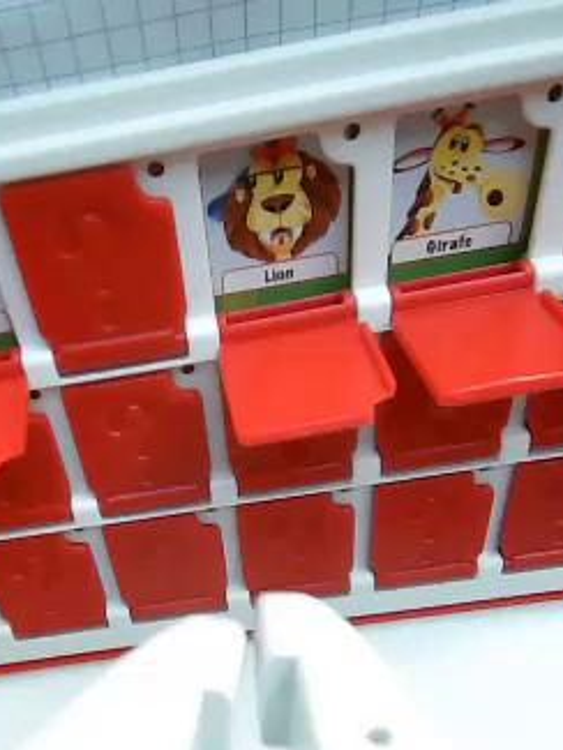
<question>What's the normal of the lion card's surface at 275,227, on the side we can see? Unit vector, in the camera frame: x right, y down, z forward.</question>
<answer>(0.16, 0.62, -0.77)</answer>
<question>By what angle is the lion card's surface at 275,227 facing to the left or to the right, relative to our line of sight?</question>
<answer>to the right by 10 deg</answer>
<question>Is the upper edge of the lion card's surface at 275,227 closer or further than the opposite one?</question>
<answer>closer</answer>
